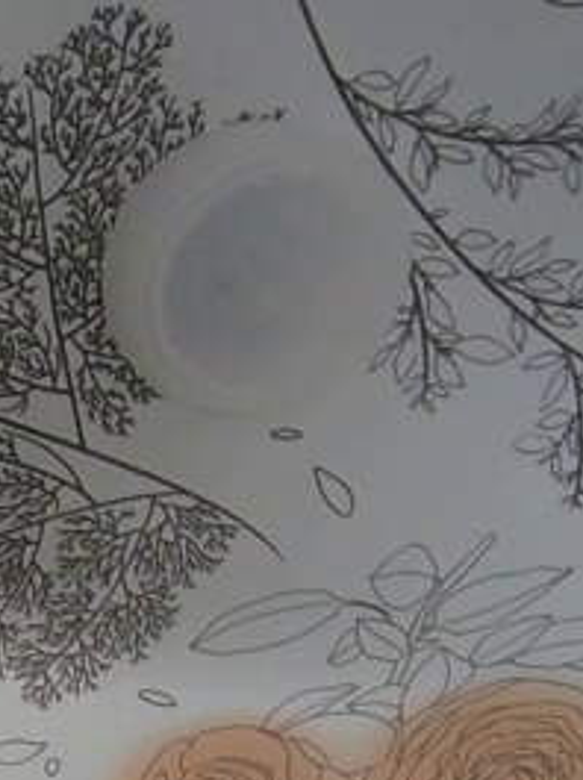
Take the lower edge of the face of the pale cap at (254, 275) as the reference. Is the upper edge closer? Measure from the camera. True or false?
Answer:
True.
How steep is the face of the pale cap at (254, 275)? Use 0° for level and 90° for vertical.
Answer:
0 deg.
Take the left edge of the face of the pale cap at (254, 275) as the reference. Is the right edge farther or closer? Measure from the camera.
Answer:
Farther.
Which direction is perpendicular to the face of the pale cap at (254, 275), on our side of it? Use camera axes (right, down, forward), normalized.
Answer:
[0.33, 0.28, -0.90]
